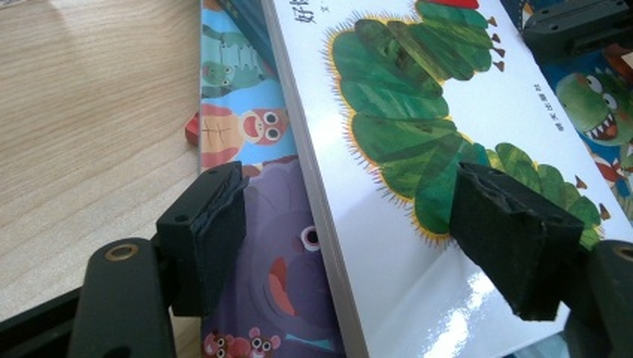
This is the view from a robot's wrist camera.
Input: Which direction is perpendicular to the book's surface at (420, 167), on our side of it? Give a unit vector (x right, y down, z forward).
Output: x=0.28, y=-0.36, z=-0.89
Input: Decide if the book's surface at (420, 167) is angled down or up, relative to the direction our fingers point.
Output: up
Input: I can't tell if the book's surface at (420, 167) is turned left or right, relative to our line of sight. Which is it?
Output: right
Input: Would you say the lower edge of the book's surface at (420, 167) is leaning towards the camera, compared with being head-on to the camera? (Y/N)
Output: Y
